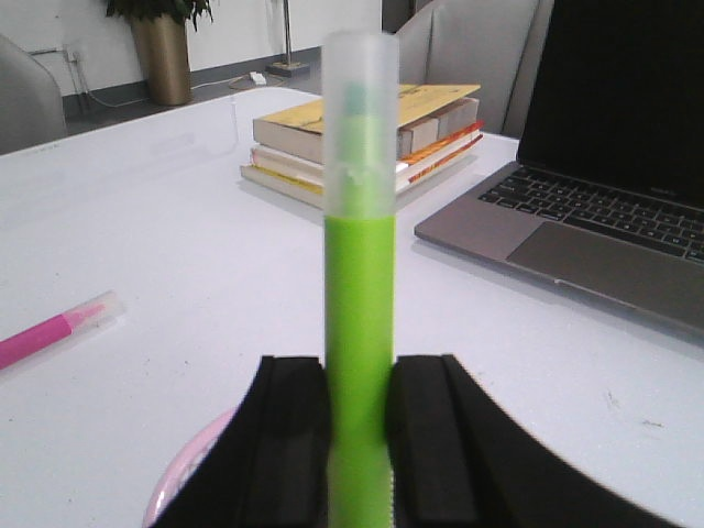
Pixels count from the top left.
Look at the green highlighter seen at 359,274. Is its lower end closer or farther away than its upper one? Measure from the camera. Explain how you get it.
Ends: lower 357,527; upper 362,32
Axis, upper to lower (right, down, forward): (-0.01, 0.97, 0.22)
Result: farther away
